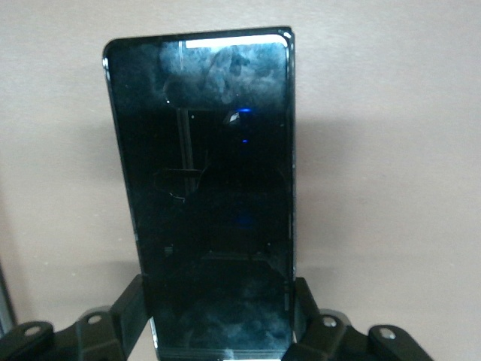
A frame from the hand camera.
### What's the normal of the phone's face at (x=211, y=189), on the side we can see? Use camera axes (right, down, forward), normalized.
(-0.10, 0.30, -0.95)

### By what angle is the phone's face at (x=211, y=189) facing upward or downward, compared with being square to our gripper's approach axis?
downward by 11°

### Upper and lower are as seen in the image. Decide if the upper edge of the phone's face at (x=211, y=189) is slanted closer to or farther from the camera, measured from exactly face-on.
closer to the camera

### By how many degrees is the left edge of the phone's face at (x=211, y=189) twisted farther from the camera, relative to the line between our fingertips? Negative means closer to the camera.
6

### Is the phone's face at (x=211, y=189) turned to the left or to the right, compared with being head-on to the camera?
to the left

